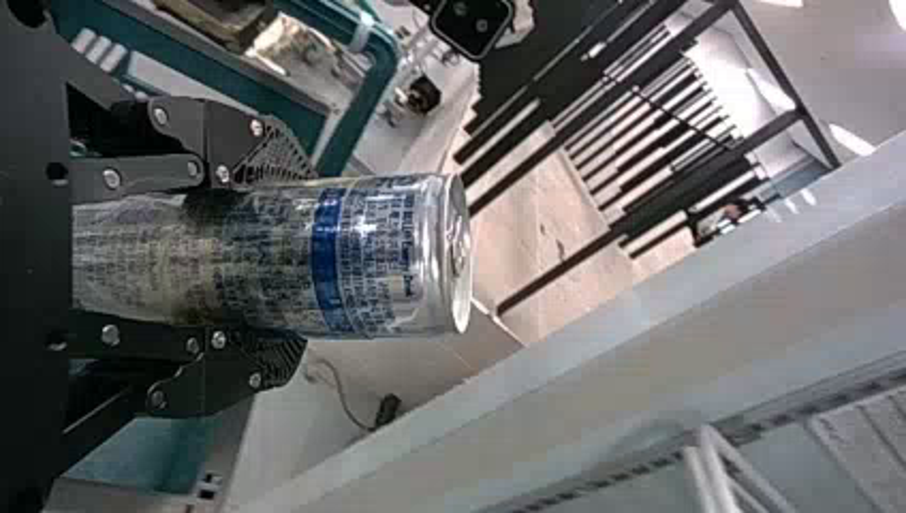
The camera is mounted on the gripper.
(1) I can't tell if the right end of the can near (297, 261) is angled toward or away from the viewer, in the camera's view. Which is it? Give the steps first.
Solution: Ends: right (471, 259); left (72, 264)
Axis, left to right (right, down, forward): (0.99, -0.01, -0.15)
Result: Toward.
